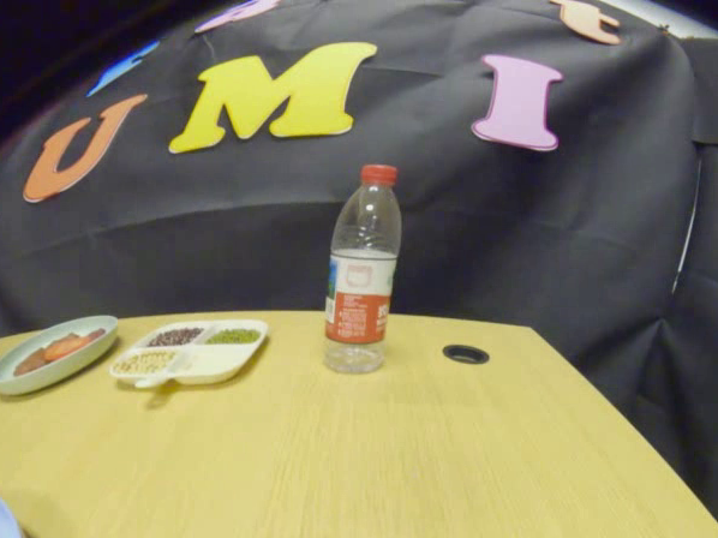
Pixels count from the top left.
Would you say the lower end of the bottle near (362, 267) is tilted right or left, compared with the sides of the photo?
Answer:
left
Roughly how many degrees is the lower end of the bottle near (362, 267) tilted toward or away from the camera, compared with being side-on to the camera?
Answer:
4° away
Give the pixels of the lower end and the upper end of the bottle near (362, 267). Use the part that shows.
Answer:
(351, 372) and (381, 165)
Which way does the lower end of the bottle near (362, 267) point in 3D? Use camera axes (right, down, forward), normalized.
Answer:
(-0.09, 0.99, 0.06)
